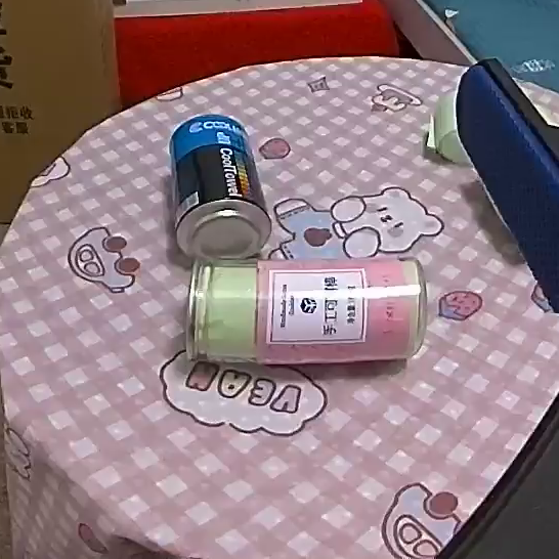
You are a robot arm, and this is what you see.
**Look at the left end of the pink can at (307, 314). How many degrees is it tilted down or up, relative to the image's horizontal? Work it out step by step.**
Ends: left (187, 309); right (427, 309)
Result: 0°

